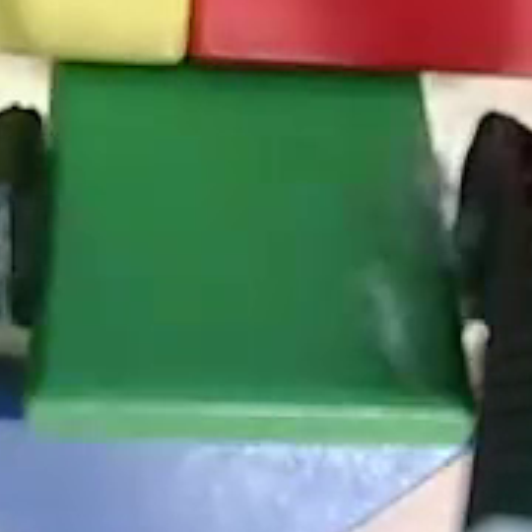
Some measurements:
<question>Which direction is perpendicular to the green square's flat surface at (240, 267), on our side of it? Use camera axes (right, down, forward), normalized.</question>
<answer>x=0.07, y=-0.52, z=-0.85</answer>
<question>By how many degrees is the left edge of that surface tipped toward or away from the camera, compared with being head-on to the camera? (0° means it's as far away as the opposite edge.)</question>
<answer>Toward the camera by 4°</answer>
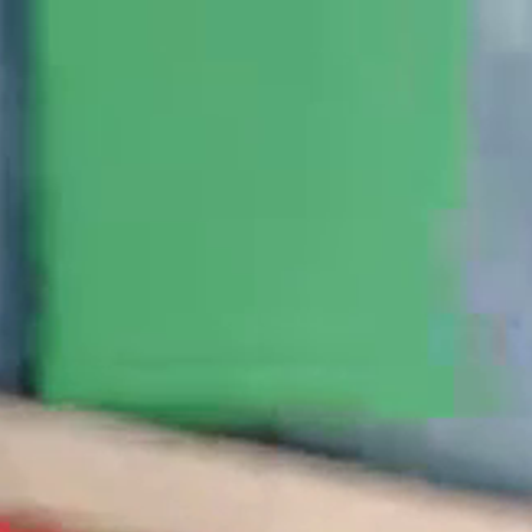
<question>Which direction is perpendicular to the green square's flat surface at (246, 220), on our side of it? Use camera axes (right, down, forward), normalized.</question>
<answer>x=0.00, y=-0.12, z=-0.99</answer>
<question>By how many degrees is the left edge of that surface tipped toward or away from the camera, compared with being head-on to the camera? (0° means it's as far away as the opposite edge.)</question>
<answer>Away from the camera by 1°</answer>
